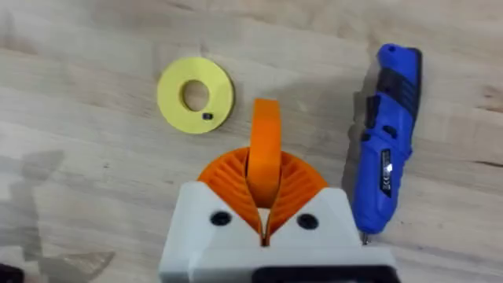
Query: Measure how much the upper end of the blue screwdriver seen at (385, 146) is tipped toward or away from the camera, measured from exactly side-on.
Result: toward the camera by 1°
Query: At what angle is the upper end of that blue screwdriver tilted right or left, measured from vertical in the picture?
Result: right by 11°
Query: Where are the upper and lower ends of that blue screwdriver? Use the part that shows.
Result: (405, 44) and (366, 244)
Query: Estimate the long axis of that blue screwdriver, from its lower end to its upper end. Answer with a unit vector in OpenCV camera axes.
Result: (0.16, -0.98, -0.08)
